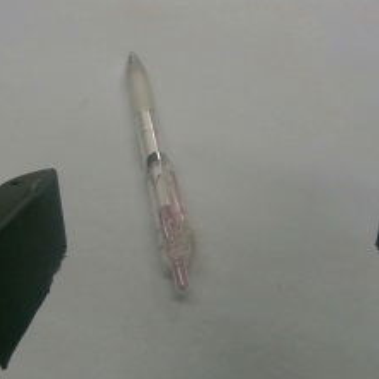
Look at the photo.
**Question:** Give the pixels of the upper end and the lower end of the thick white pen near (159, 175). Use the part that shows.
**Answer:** (129, 54) and (188, 292)

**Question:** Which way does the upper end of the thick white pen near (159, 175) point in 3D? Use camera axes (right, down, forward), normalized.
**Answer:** (-0.24, -0.80, 0.55)

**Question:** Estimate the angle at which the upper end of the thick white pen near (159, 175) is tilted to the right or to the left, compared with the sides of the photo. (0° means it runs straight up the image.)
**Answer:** left by 14 deg

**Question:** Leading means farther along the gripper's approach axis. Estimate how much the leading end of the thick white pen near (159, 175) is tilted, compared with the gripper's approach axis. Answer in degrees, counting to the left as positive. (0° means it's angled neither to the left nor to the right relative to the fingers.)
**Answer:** 18

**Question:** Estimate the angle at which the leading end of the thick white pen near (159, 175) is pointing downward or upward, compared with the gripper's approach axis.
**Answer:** up by 38 deg

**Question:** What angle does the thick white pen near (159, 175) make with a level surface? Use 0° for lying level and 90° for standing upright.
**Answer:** 1 deg

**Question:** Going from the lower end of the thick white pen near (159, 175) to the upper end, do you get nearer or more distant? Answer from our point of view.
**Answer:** more distant

